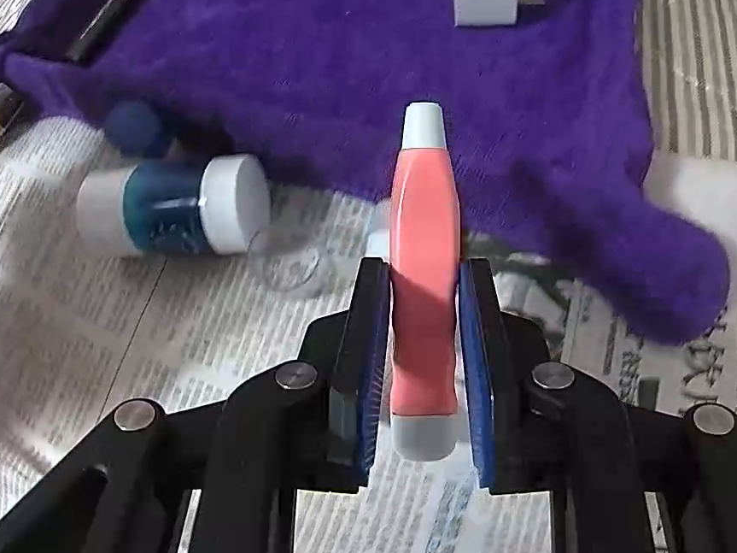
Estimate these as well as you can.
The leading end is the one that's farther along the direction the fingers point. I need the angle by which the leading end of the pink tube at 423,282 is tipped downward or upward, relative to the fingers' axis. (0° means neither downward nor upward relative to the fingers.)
upward by 53 degrees
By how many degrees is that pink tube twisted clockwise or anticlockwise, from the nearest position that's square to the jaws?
0 degrees
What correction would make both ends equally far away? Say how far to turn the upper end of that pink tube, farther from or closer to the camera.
turn it closer to the camera by 8 degrees
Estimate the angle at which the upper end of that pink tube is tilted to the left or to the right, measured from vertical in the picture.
0 degrees
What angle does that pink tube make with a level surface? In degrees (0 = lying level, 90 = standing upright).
10 degrees
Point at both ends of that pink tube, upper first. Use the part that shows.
424,102 and 423,461
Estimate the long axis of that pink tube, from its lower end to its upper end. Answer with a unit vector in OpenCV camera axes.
x=0.03, y=-0.99, z=0.13
